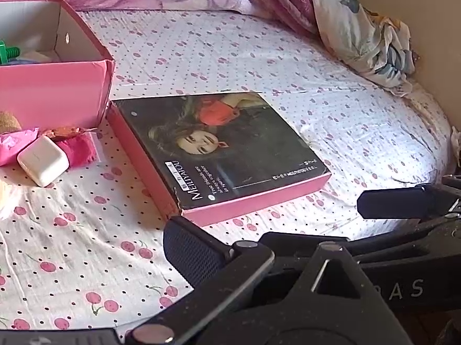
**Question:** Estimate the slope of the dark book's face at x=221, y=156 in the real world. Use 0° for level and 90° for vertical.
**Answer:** 3 degrees.

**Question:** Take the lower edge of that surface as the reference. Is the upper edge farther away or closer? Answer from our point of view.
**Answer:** Farther away.

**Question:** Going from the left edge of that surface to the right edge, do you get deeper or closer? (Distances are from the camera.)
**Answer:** Deeper.

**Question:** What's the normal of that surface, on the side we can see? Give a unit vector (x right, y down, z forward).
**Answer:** (0.39, -0.71, -0.59)

